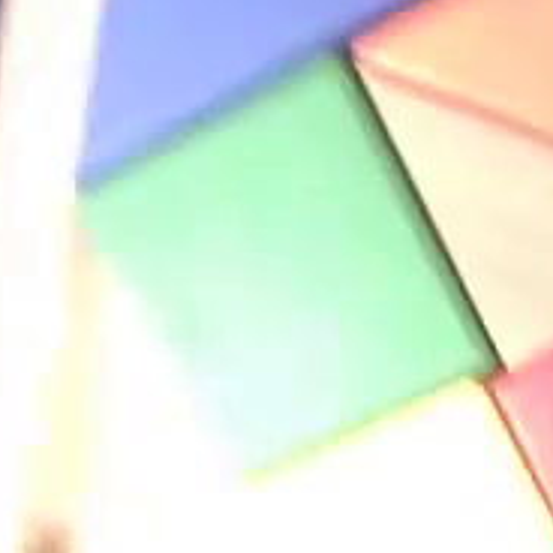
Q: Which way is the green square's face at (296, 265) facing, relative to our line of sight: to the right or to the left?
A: left
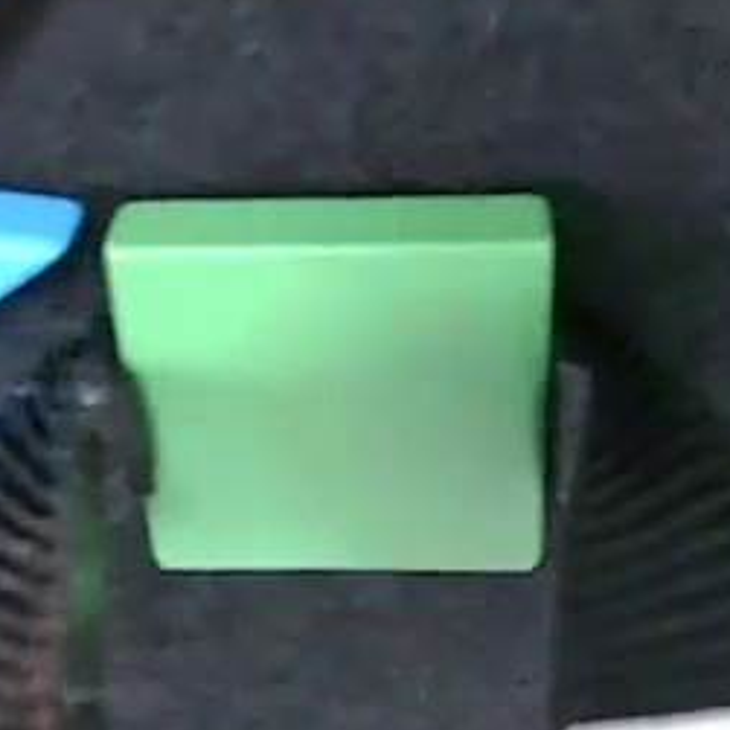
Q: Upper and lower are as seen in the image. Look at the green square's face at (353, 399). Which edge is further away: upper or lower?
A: lower
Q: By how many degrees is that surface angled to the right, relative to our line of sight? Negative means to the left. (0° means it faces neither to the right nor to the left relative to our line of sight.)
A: -4
